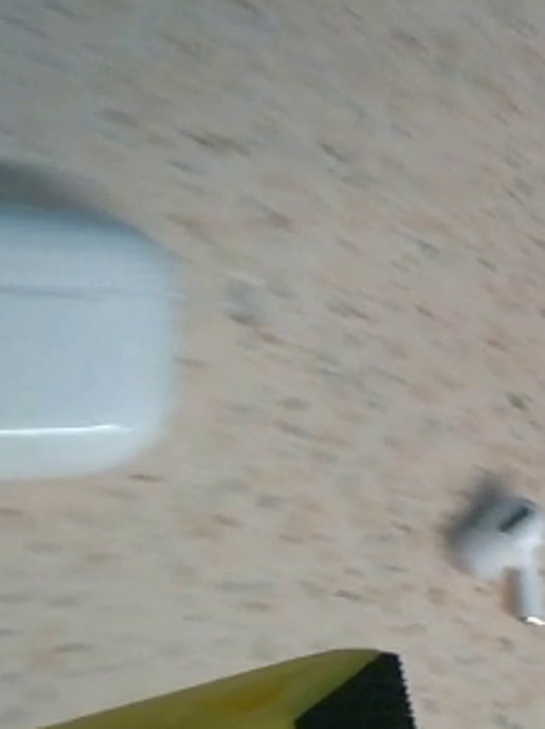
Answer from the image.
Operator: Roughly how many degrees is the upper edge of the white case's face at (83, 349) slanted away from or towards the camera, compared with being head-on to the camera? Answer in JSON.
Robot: {"direction": "away", "degrees": 1}
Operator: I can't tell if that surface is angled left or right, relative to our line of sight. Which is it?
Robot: Right
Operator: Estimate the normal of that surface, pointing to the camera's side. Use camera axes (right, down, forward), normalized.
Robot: (0.49, 0.00, -0.87)
